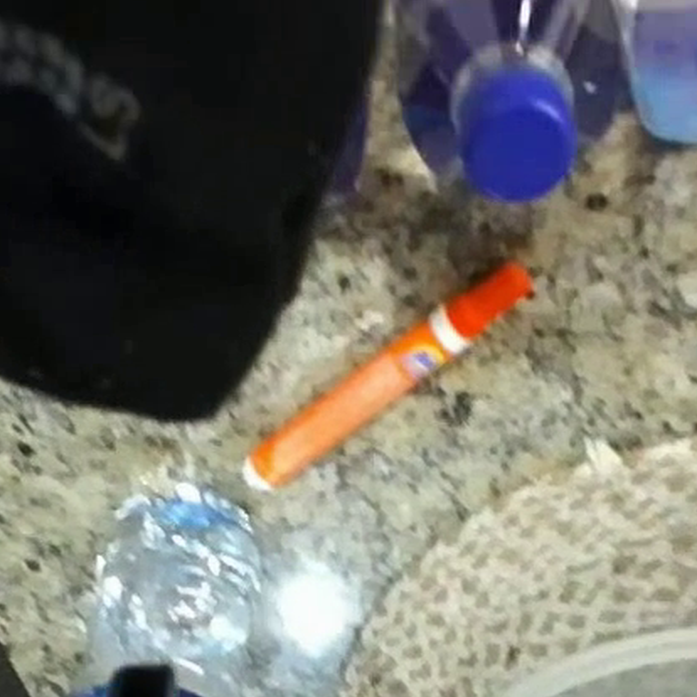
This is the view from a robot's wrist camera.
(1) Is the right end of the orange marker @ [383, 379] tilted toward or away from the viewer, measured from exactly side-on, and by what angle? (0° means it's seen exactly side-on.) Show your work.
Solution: Ends: right [525, 271]; left [248, 483]
Axis, left to right (right, down, forward): [0.72, -0.56, -0.41]
Result: 25 deg toward.
